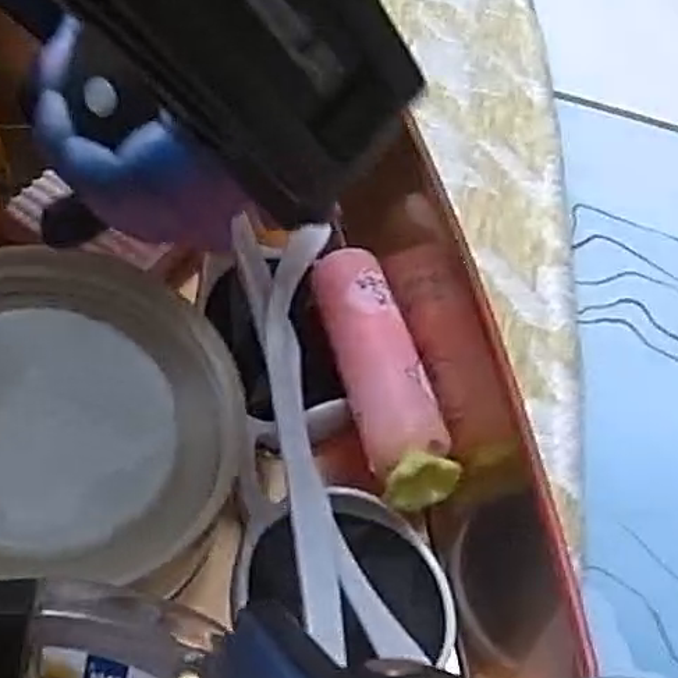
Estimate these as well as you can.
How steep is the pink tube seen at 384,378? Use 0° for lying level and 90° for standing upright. 3°
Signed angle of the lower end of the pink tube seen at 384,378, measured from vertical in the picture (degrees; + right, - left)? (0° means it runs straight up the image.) 20
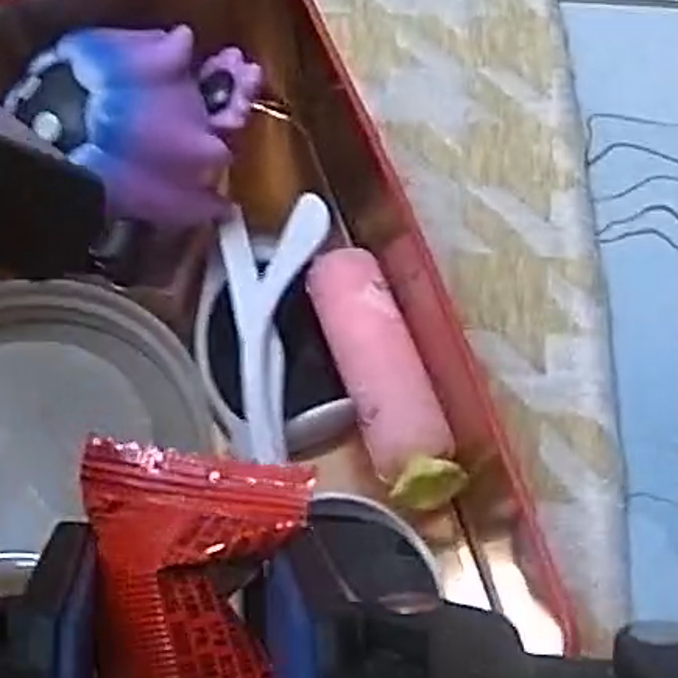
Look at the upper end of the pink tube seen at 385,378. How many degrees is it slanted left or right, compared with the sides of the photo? 23° left
